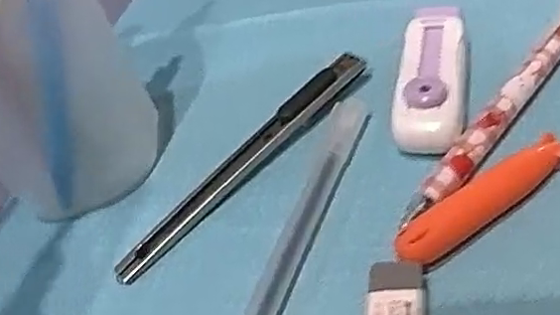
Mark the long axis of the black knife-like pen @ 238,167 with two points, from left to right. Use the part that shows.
118,281 and 361,57
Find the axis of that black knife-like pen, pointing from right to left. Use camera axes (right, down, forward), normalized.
x=-0.70, y=0.65, z=-0.27
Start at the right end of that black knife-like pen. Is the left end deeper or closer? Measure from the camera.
Closer.
